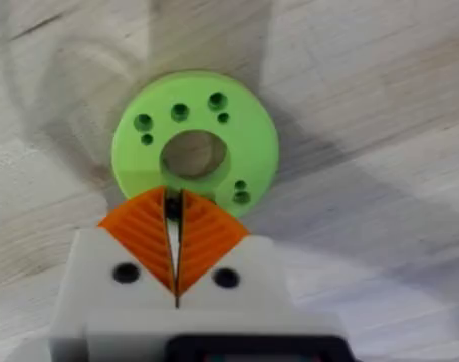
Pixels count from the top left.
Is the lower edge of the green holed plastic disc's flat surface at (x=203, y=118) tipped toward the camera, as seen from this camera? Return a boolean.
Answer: False
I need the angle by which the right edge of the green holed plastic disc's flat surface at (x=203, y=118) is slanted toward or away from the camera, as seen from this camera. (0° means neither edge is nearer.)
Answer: 4 degrees away from the camera
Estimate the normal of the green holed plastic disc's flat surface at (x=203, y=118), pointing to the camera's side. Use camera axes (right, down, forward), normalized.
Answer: [0.13, 0.47, -0.87]
